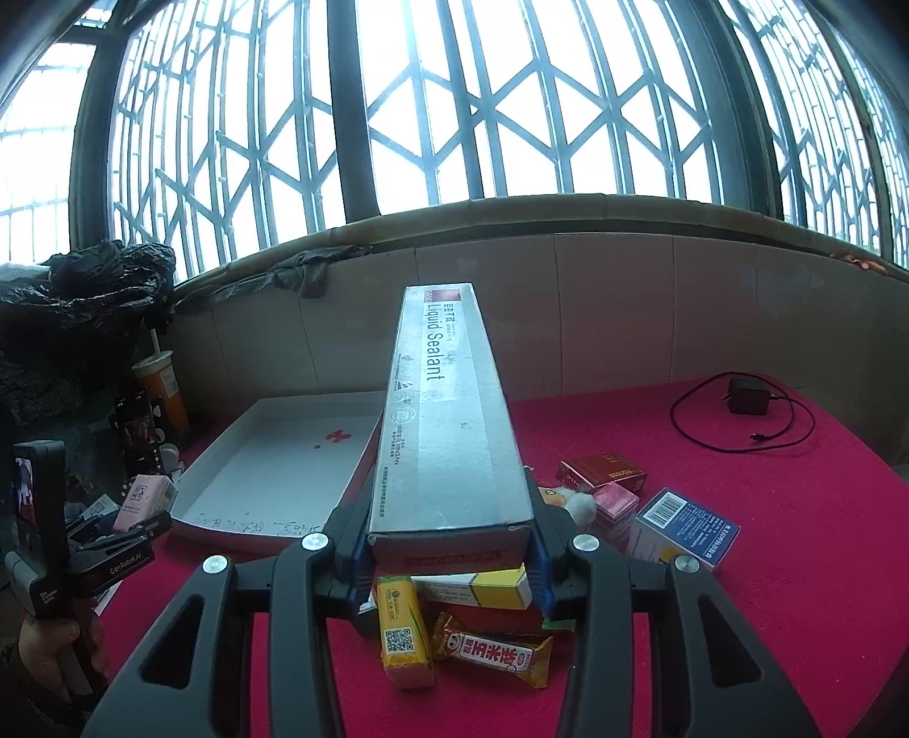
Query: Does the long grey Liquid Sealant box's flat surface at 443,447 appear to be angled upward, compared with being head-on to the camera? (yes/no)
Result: Yes
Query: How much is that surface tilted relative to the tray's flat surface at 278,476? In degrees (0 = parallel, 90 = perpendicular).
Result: 11°
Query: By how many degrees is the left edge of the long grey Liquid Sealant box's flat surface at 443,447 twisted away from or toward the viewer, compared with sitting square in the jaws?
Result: 3° away
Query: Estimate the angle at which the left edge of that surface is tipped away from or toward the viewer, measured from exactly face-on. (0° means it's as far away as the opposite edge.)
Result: 4° away
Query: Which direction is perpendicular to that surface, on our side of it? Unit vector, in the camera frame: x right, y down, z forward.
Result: [-0.03, -0.84, -0.53]
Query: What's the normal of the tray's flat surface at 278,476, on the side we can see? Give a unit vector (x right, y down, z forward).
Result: [-0.10, -0.92, -0.37]
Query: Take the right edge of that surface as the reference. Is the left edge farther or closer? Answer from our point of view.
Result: Farther
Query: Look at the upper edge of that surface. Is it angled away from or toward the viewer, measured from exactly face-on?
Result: Away
